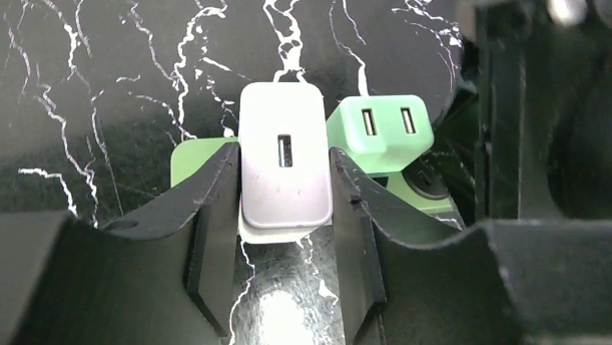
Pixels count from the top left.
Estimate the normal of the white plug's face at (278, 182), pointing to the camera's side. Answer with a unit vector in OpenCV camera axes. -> [0.13, -0.30, -0.94]
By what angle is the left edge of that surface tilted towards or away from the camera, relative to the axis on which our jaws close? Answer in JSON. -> {"direction": "towards", "degrees": 5}
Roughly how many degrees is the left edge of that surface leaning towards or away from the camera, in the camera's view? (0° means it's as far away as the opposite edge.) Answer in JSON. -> {"direction": "towards", "degrees": 4}
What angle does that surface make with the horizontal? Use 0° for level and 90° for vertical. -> 12 degrees
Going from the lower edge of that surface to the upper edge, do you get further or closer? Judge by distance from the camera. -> further
